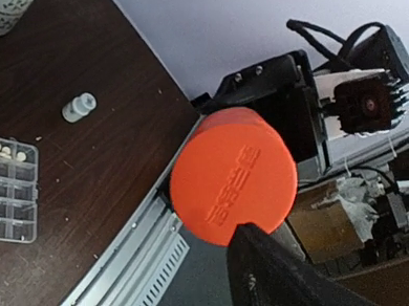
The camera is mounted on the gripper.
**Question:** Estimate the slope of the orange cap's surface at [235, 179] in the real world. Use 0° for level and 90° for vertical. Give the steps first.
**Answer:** Normal (right, down, forward): [-0.06, 0.22, -0.97]
Up: [0.77, -0.33, -0.55]
Result: 66 deg

